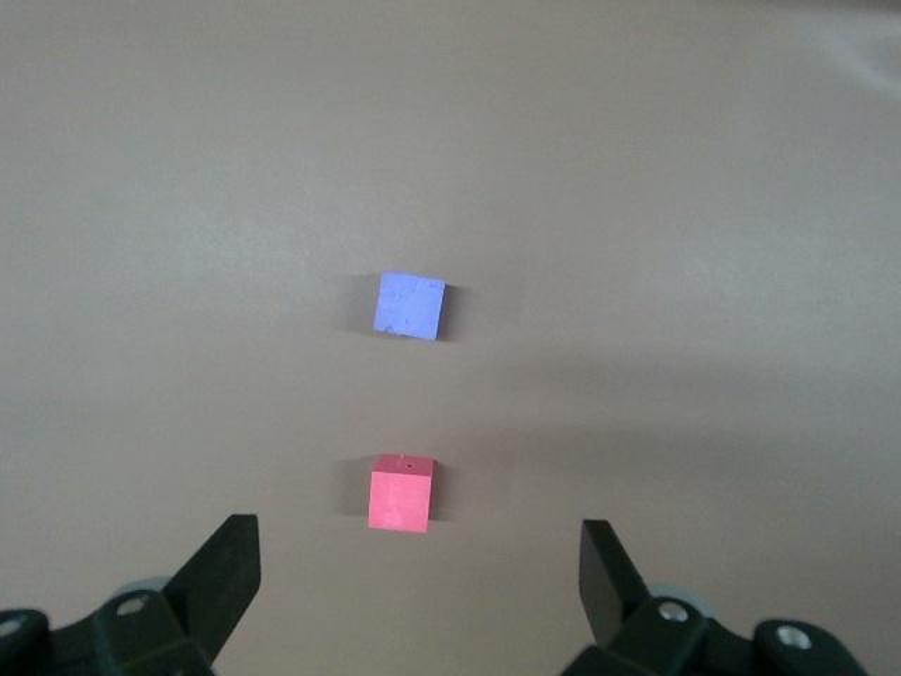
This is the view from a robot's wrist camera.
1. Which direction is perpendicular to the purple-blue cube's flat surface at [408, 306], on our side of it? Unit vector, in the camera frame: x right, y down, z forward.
[0.02, 0.05, -1.00]
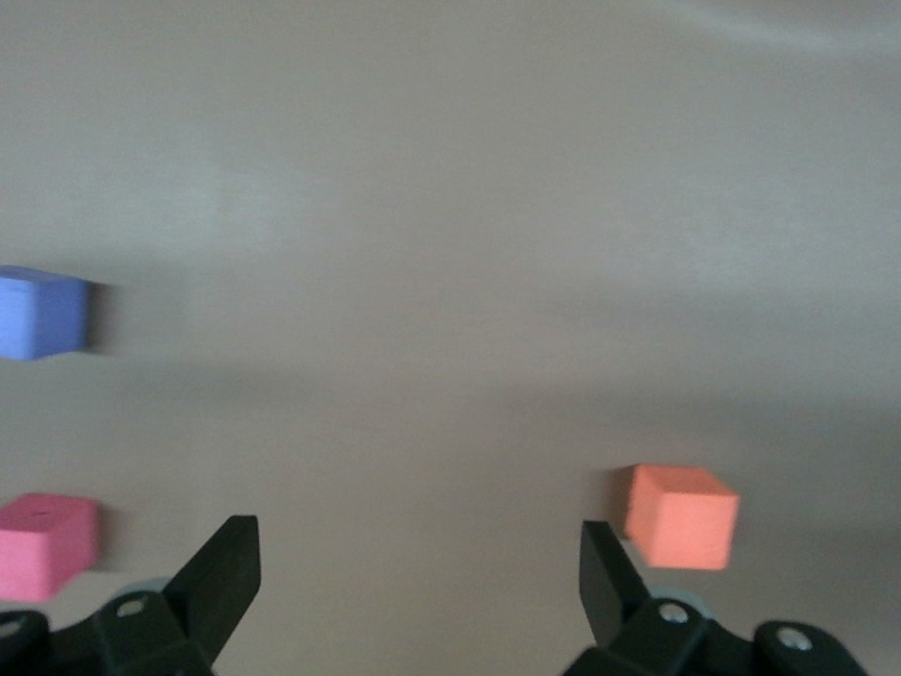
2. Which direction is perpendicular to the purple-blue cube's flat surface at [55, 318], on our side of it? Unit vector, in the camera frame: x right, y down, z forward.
[0.99, 0.15, 0.02]
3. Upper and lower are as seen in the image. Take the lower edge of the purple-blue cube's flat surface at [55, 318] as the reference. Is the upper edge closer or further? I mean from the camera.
closer
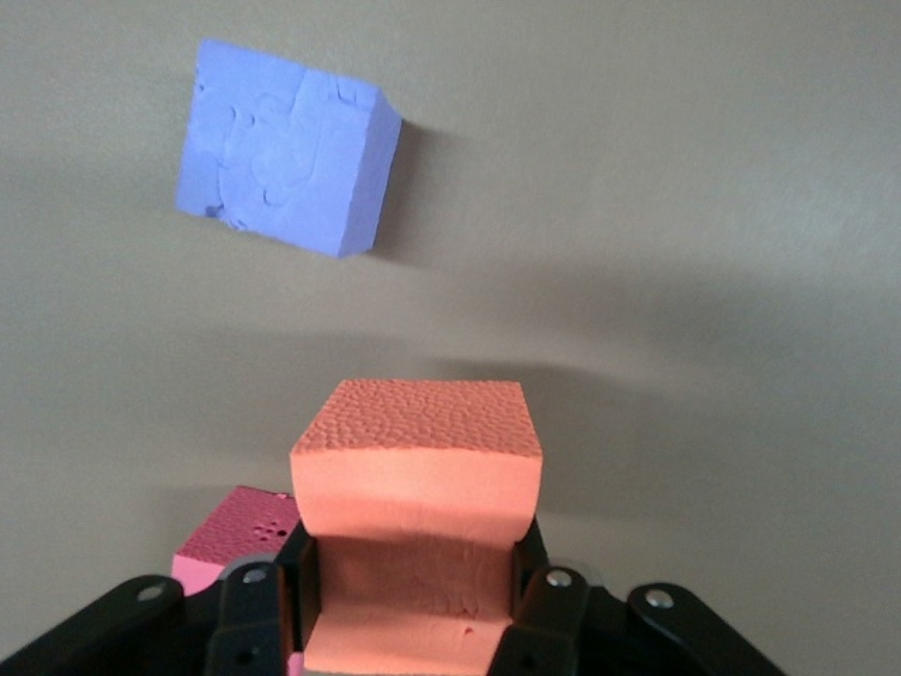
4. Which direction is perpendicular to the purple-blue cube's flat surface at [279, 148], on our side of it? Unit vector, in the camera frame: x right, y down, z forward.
[-0.06, 0.20, -0.98]
